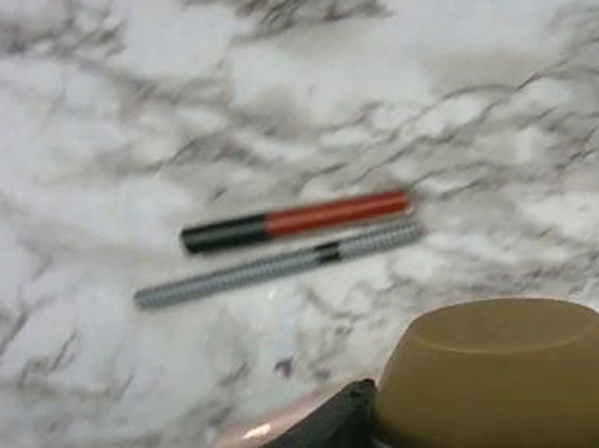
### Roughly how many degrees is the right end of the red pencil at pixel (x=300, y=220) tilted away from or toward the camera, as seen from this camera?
toward the camera by 16°

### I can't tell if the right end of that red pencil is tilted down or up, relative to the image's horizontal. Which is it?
up

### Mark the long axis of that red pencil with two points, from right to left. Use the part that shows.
(x=408, y=199) and (x=182, y=243)

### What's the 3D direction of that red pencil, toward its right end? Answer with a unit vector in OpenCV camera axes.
x=0.94, y=-0.21, z=-0.27

